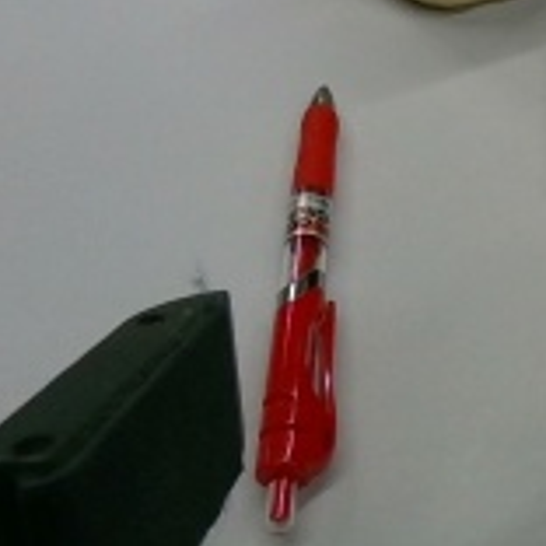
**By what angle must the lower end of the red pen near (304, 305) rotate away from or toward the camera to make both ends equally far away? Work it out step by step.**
Ends: lower (289, 530); upper (319, 88)
Axis, upper to lower (right, down, forward): (-0.08, 0.74, -0.67)
Result: Turn it away from the camera by 43°.

